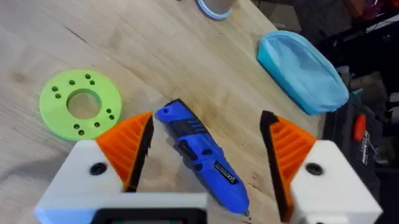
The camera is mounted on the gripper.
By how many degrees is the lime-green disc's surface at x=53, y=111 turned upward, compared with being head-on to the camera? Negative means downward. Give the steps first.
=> Normal (right, down, forward): x=0.51, y=-0.18, z=-0.84
Result: 10
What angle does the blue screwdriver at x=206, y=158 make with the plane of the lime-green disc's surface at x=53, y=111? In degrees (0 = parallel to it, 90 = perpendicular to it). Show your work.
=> Ends: upper x=168, y=103; lower x=249, y=220
Axis, lower to upper (right, down, forward): x=-0.55, y=-0.82, z=-0.11
Other normal: x=0.51, y=-0.18, z=-0.84
Result: 3 degrees
